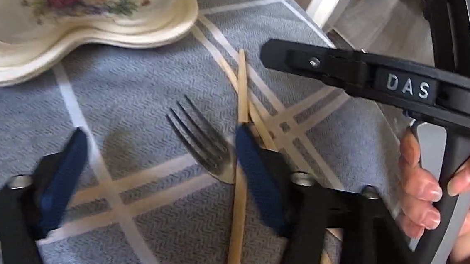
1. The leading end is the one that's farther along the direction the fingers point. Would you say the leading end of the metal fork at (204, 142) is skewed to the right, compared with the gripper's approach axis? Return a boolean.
False
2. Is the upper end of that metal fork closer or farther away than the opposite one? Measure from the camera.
Farther away
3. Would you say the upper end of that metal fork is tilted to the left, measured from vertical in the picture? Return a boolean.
True
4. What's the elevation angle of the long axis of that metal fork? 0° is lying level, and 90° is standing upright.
0°
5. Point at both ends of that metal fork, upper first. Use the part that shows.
(174, 102) and (235, 181)
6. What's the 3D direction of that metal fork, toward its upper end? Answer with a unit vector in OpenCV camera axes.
[-0.64, -0.76, 0.11]
